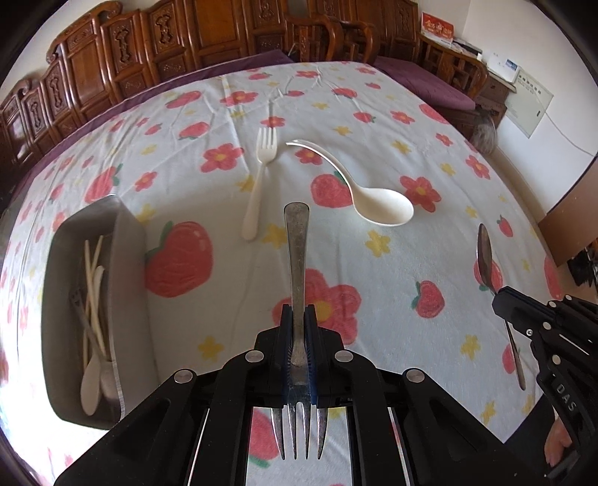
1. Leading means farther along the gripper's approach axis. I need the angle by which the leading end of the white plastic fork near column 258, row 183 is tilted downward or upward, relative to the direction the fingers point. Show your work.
Ends: upper column 272, row 128; lower column 246, row 240
Axis, lower to upper (right, down, forward): (0.05, -0.87, 0.49)
Fingers: (-0.01, -0.22, 0.98)
Result: 48 degrees up
